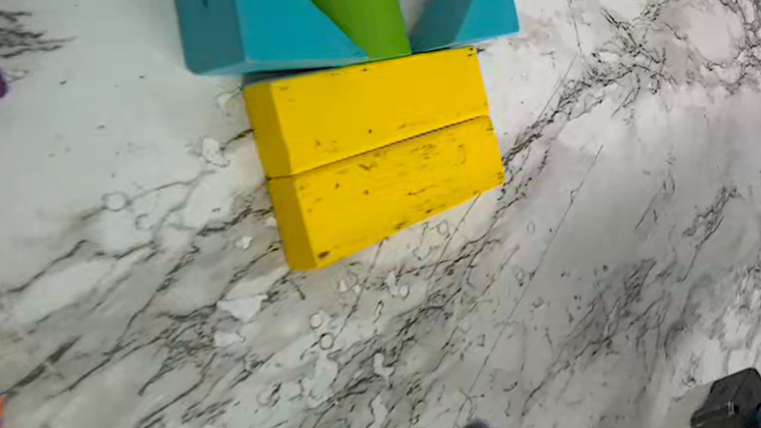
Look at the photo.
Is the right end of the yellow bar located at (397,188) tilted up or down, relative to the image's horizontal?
up
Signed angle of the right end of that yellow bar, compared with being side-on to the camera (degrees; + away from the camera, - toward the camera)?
38
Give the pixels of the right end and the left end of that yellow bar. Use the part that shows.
(499,145) and (278,237)
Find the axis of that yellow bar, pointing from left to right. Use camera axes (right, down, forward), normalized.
[0.75, -0.32, 0.59]
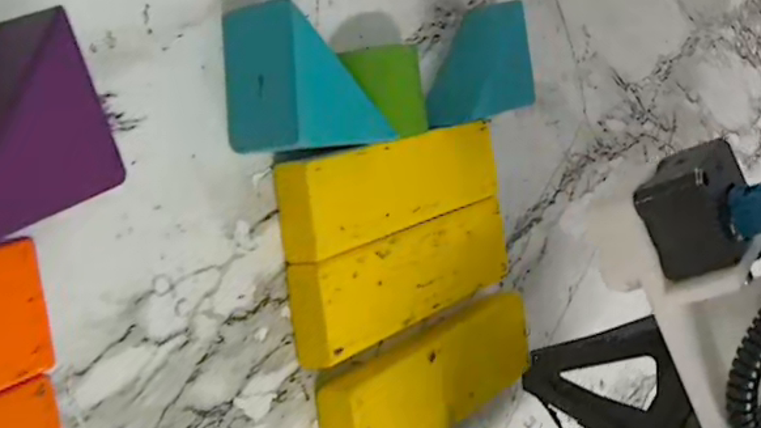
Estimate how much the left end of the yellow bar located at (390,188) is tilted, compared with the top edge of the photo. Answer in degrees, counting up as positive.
-18
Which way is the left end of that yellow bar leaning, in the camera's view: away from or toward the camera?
toward
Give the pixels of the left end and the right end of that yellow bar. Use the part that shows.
(278,226) and (493,154)
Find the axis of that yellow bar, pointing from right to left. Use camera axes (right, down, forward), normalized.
[-0.70, 0.22, -0.68]
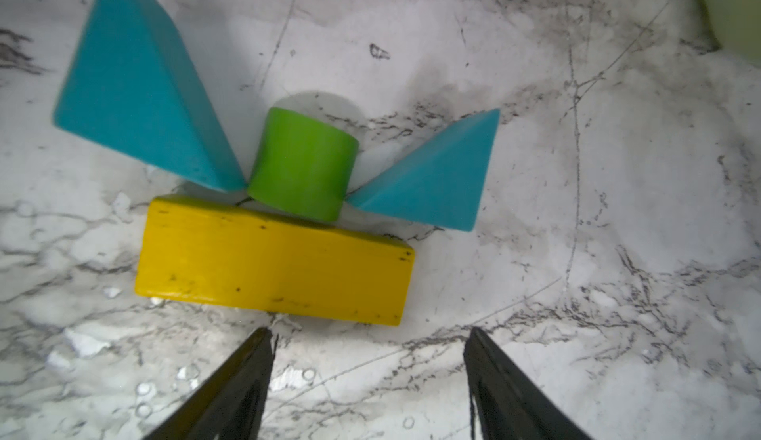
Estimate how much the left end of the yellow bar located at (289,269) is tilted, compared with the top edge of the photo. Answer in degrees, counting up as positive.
9
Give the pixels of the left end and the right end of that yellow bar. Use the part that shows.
(134,245) and (411,287)
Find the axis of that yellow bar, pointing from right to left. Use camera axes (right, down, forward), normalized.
[-0.94, -0.18, -0.29]
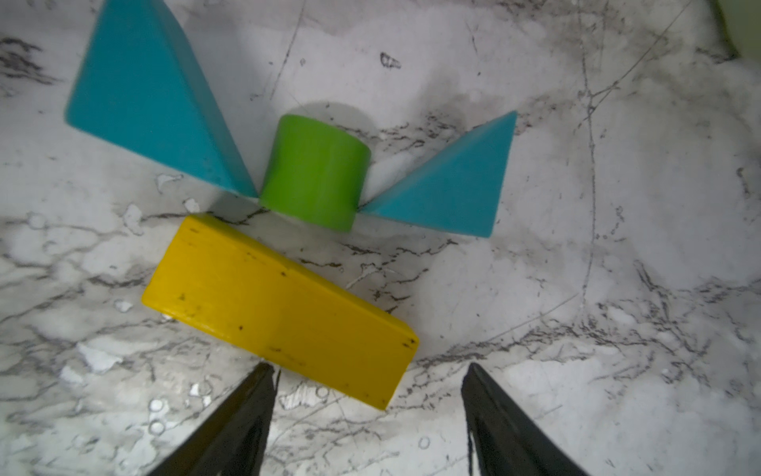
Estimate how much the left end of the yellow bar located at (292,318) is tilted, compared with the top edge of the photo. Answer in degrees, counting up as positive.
28
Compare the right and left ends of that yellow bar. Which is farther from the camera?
right
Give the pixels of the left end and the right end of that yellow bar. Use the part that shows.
(162,249) and (407,378)
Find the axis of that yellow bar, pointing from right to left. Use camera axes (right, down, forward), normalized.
[-0.83, -0.50, -0.26]
